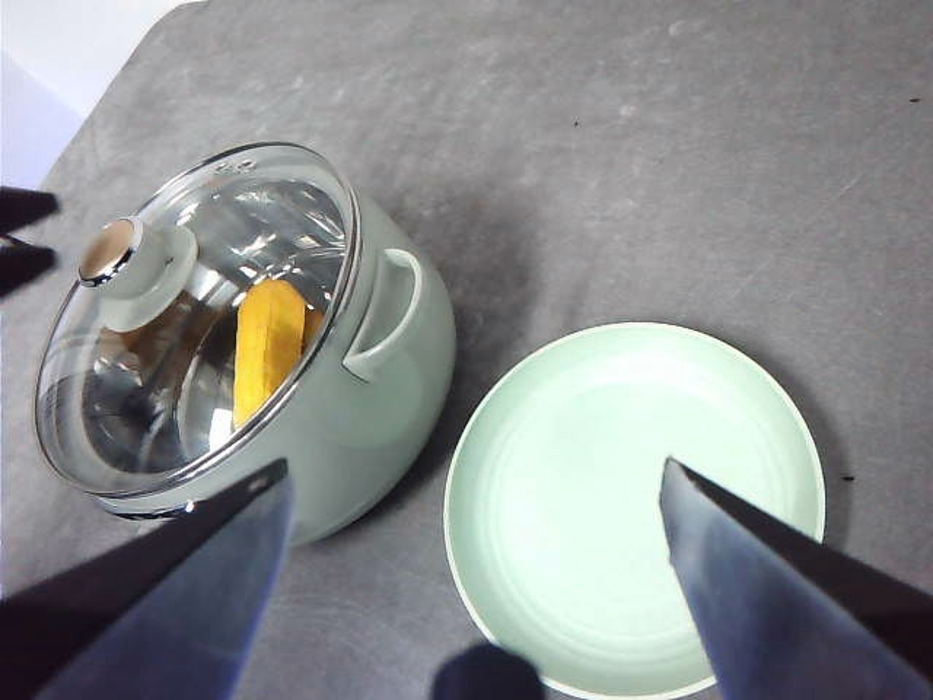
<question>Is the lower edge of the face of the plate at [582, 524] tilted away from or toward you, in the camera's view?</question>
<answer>Toward</answer>
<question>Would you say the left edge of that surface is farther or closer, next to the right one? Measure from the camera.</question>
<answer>Farther</answer>
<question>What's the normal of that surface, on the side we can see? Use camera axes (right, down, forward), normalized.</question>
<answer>(-0.44, -0.44, -0.78)</answer>
